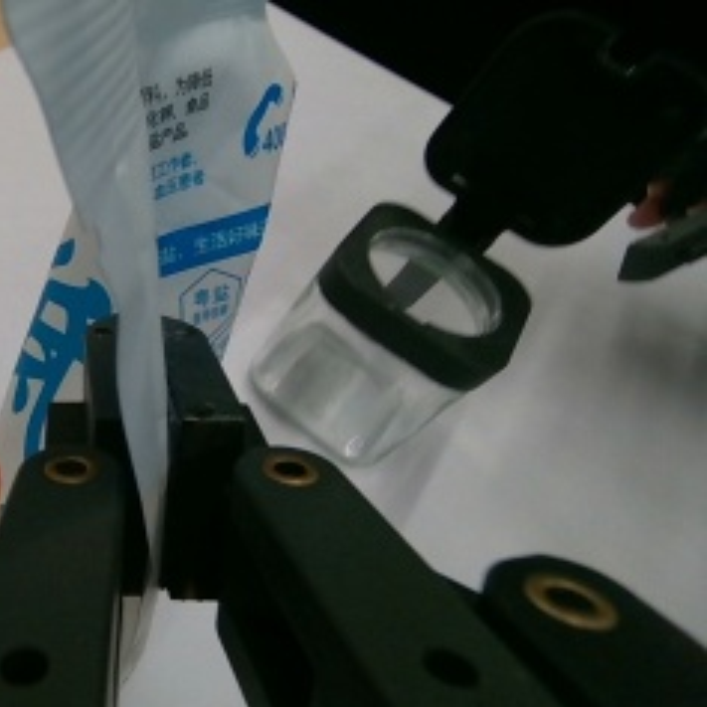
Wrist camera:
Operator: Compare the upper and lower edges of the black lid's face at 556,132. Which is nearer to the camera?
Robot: Upper.
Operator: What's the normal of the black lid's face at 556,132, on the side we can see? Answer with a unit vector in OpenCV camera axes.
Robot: (-0.23, 0.40, -0.89)
